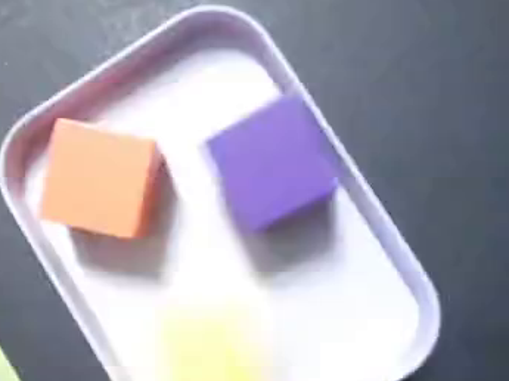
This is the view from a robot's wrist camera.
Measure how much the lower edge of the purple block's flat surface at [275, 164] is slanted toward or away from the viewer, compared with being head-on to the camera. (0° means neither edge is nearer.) toward the viewer by 8°
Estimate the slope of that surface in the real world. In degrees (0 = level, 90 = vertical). 4°
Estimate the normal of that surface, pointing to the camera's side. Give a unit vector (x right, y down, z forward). [0.01, -0.09, -1.00]
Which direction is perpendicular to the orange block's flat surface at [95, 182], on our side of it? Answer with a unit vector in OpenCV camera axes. [0.09, -0.08, -0.99]
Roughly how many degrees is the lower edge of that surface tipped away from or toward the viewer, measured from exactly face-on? toward the viewer by 5°
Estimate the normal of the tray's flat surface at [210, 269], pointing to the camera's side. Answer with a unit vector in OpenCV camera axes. [0.07, -0.07, -0.99]
